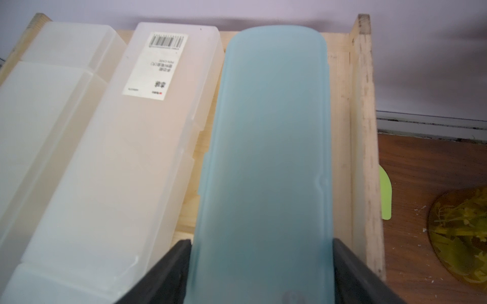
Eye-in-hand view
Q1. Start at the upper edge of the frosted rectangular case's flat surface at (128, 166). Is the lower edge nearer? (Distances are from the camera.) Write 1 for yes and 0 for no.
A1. 1

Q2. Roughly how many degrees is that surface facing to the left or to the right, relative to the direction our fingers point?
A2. 0°.

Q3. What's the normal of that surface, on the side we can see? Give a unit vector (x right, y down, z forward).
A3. [-0.05, -0.32, -0.94]

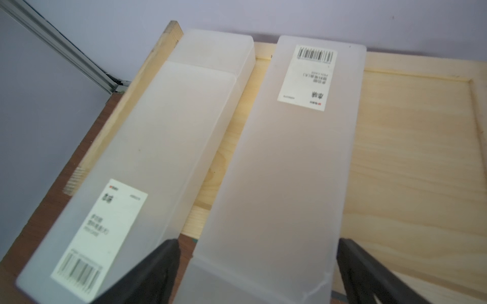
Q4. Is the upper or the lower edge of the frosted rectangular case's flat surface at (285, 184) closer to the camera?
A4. The lower edge.

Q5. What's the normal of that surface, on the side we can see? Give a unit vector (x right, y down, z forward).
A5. [-0.14, -0.43, -0.89]

